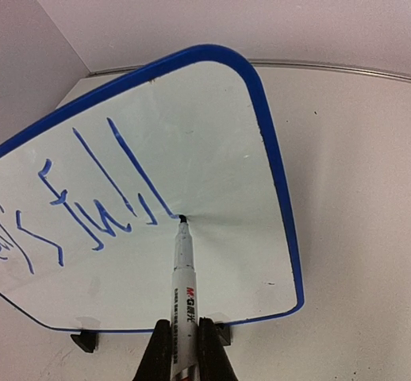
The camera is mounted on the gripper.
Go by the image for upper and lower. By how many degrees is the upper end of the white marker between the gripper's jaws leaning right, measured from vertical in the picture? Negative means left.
0
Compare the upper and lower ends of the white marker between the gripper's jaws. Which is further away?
the upper end
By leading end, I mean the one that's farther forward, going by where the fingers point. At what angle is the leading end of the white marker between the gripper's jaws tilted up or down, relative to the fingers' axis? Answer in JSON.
{"direction": "up", "degrees": 9}
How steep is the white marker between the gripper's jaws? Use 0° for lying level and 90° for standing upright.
20 deg
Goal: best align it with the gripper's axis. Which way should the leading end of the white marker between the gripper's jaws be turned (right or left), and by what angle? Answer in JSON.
{"turn": "none", "degrees": 0}
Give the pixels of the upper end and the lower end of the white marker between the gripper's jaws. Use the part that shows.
<183, 215> and <183, 380>
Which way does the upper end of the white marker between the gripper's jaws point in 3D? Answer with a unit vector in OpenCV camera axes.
(-0.06, -0.57, 0.82)
